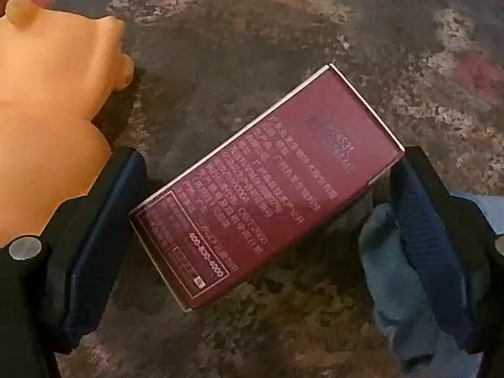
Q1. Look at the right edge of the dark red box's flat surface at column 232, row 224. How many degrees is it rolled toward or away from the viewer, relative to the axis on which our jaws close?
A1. away from the viewer by 3°

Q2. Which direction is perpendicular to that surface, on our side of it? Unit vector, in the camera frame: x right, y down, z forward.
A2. x=0.03, y=-0.18, z=-0.98

